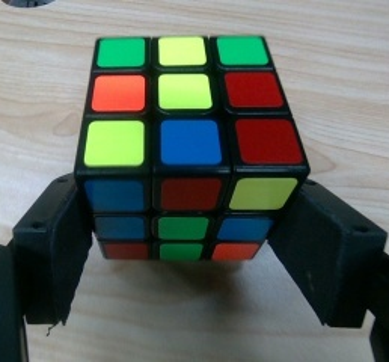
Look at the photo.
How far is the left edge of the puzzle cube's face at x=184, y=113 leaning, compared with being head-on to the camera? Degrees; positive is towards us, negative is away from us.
5
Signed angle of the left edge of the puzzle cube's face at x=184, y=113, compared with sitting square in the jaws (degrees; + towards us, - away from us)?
-2
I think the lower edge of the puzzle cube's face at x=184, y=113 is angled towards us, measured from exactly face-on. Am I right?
Yes
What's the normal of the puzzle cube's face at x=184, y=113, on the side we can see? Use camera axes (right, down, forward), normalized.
x=0.10, y=-0.49, z=-0.87
